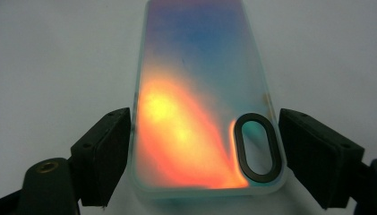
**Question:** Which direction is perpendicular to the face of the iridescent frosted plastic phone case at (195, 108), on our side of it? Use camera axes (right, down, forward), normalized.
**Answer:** [-0.04, -0.42, -0.91]

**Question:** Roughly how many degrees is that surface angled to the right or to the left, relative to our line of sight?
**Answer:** 0 degrees

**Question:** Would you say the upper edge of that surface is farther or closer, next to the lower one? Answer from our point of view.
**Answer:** farther

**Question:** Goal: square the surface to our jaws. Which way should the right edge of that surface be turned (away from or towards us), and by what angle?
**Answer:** turn it 3 degrees away from us

